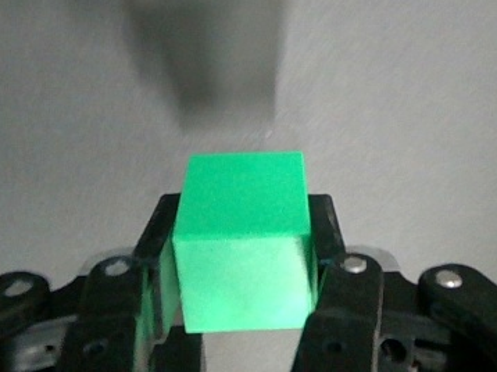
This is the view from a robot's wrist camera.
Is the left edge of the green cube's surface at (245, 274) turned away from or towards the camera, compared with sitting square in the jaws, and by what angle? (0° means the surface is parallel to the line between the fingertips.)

towards by 2 degrees

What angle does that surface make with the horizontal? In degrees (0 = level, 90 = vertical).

7 degrees

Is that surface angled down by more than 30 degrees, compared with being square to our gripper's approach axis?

nope

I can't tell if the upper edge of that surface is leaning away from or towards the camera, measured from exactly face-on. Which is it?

towards

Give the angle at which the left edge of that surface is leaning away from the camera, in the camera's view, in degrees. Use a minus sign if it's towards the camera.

1

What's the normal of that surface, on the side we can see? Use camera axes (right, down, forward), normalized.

[-0.01, 0.60, -0.80]

